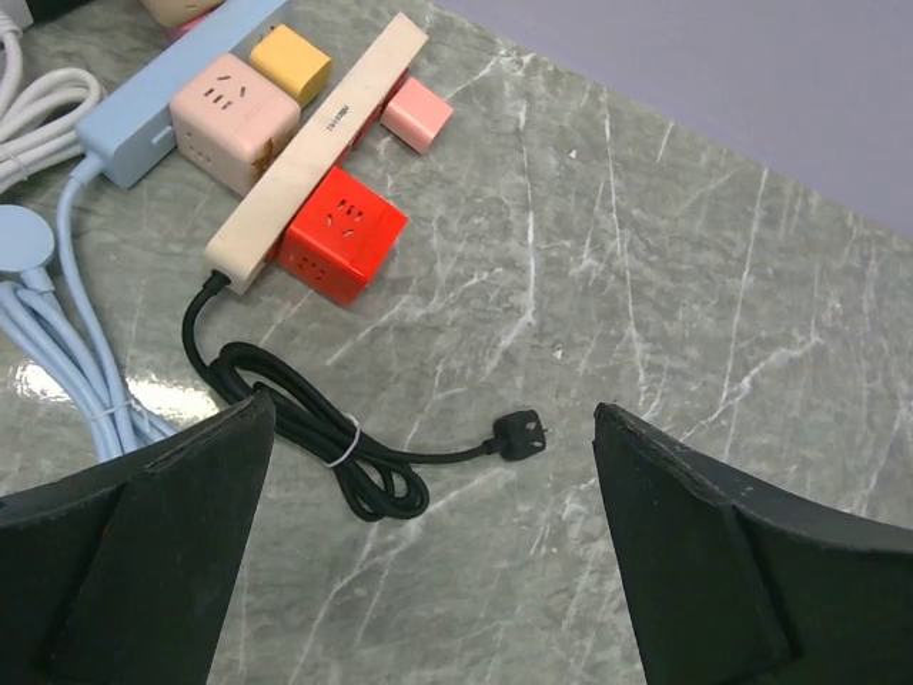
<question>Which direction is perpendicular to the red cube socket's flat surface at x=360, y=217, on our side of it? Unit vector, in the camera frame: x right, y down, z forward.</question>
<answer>[0.42, -0.19, -0.89]</answer>
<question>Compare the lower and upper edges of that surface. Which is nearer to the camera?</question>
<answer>Lower</answer>
